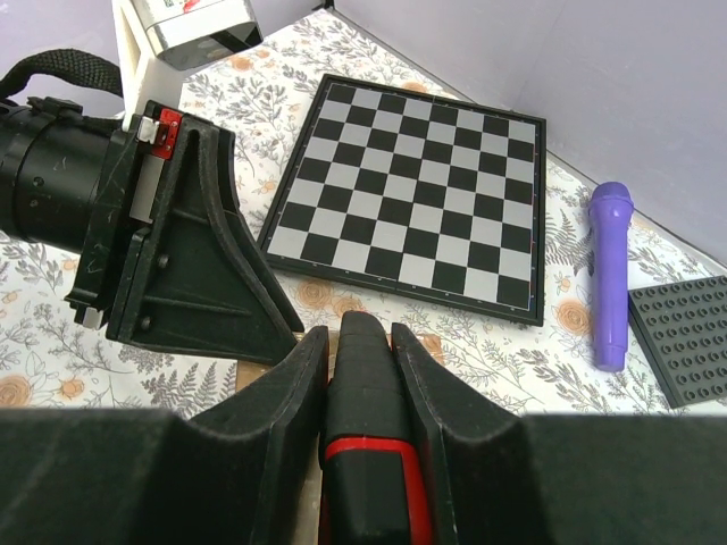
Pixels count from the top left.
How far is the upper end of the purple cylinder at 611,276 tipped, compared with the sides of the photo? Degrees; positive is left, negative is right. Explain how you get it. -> Ends: upper 612,181; lower 609,371
Result: -1
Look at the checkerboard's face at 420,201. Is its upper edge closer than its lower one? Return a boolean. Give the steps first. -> Normal (right, down, forward): [0.07, -0.48, -0.87]
Result: false
